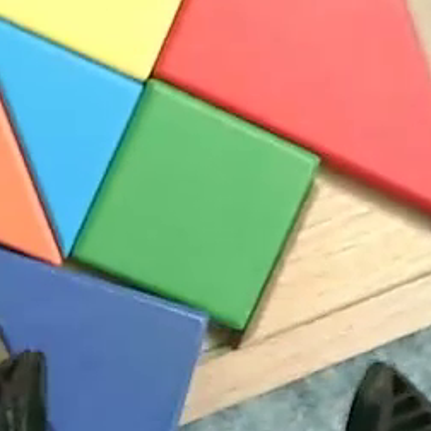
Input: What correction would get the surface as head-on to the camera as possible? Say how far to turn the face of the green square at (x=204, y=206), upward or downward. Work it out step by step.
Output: Normal (right, down, forward): x=0.25, y=0.06, z=-0.97
Result: Turn it up by 3 deg
